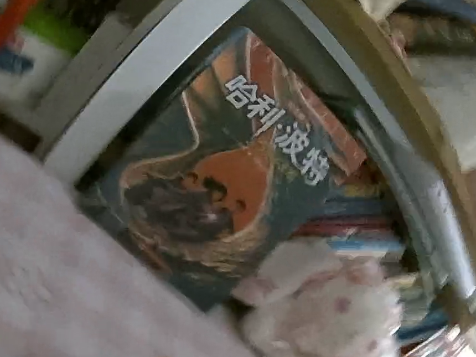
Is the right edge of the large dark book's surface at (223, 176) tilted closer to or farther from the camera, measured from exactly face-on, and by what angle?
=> farther by 7°
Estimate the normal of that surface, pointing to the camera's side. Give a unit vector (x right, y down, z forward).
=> x=0.16, y=0.09, z=-0.98
